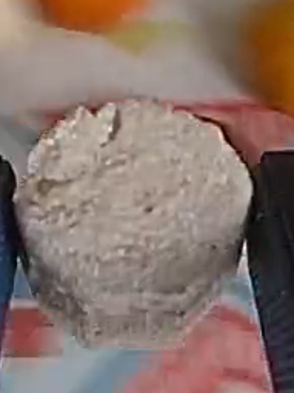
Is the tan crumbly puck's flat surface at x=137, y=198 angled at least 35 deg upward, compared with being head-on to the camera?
no
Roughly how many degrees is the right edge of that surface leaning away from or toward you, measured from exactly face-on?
6 deg away from me
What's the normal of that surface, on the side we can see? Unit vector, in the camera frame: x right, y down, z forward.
x=0.10, y=-0.39, z=-0.92
